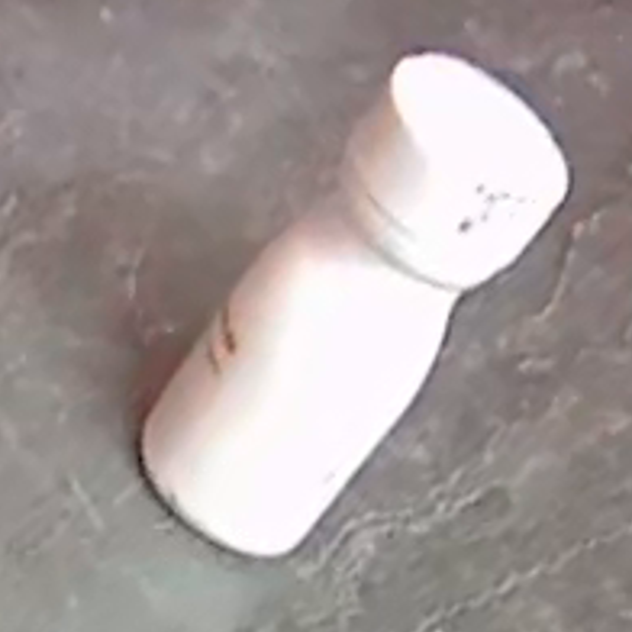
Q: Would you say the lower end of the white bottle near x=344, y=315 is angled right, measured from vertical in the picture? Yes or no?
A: no
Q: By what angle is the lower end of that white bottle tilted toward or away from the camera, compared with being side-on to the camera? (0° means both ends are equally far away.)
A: away by 25 degrees
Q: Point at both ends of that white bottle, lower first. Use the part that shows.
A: x=189, y=521 and x=512, y=92
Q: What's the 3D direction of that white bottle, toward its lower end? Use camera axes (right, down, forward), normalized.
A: [-0.56, 0.71, 0.42]
